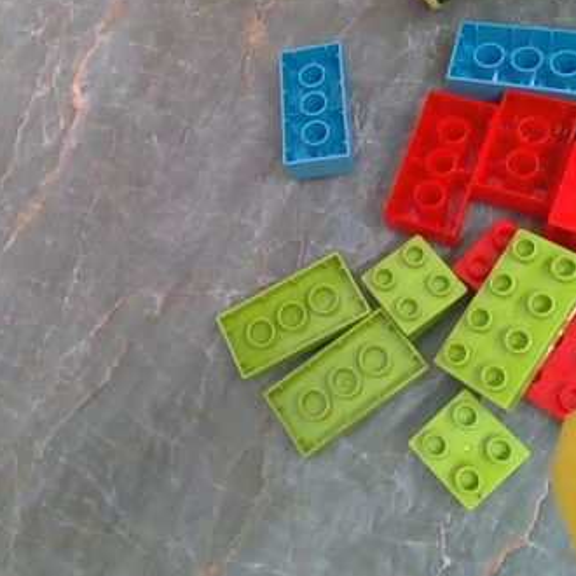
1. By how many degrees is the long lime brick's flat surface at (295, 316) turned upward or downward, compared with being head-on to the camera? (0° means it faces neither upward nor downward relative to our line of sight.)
up by 15°
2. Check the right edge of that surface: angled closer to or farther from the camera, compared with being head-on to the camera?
closer
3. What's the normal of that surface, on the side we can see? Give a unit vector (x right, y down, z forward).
(-0.22, -0.29, -0.93)
